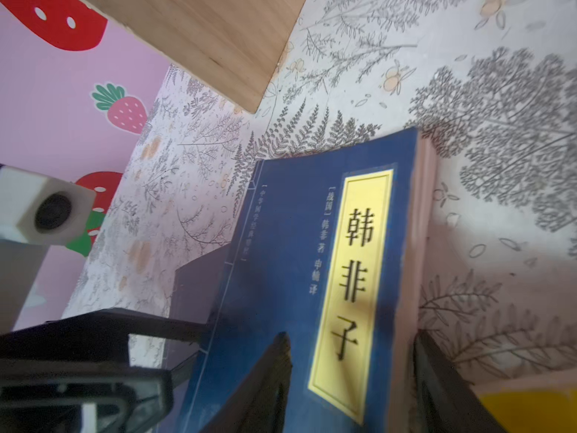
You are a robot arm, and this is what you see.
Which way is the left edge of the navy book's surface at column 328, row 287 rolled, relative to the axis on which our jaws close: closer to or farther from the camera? Farther from the camera
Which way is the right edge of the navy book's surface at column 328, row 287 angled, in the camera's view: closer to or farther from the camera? Closer to the camera
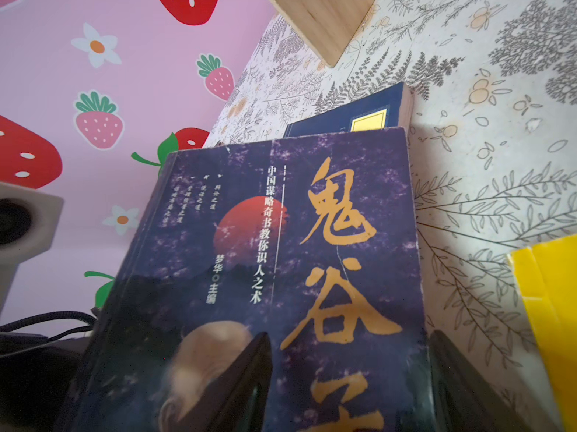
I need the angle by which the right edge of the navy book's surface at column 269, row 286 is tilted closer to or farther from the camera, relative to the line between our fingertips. 9 deg closer to the camera
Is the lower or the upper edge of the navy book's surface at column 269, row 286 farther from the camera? The upper edge
